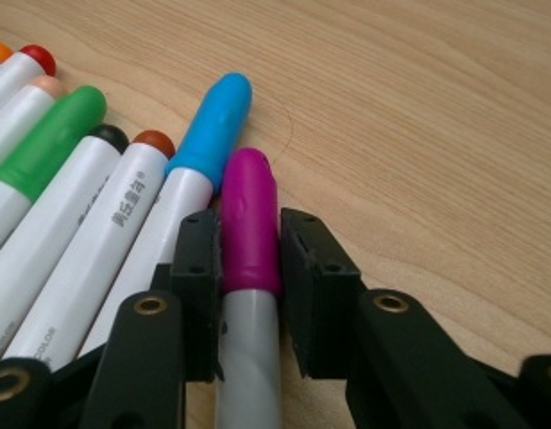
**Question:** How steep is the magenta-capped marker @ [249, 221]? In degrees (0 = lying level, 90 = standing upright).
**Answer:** 5 deg

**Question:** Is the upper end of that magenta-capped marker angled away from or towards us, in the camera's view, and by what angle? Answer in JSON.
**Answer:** {"direction": "away", "degrees": 37}

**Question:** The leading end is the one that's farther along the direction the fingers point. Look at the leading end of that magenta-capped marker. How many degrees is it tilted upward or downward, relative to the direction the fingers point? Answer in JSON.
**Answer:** {"direction": "up", "degrees": 36}

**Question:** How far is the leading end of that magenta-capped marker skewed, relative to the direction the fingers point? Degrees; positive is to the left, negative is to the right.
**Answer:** 0

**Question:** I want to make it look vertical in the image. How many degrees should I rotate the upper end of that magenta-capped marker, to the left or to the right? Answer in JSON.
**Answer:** {"turn": "right", "degrees": 3}

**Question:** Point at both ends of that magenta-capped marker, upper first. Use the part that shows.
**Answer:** [245, 149] and [253, 294]

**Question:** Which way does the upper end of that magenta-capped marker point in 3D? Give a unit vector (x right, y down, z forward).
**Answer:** [-0.08, -0.80, 0.59]

